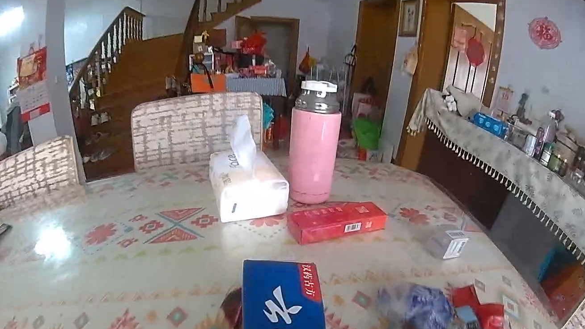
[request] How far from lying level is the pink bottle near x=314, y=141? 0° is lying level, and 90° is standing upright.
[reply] 86°
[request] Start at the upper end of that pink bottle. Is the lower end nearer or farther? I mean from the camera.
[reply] Farther
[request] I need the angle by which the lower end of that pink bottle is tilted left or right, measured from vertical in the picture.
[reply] 6° left
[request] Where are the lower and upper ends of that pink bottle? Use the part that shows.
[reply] x=308, y=203 and x=320, y=80
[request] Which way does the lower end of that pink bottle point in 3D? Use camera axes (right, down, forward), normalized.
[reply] x=-0.07, y=0.96, z=0.29
